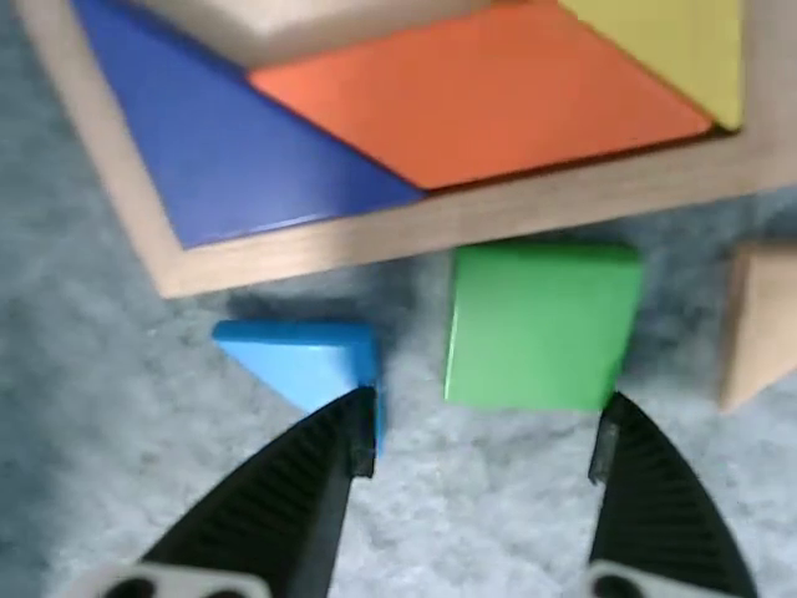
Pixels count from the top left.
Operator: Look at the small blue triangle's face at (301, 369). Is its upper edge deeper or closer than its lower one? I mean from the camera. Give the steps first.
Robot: Normal (right, down, forward): [-0.13, 0.54, -0.83]
Result: closer
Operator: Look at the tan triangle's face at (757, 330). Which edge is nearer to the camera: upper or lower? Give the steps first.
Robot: Normal (right, down, forward): [-0.12, 0.43, -0.90]
Result: upper
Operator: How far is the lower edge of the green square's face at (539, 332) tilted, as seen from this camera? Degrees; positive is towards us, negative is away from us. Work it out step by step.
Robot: Normal (right, down, forward): [-0.13, 0.45, -0.89]
Result: -30
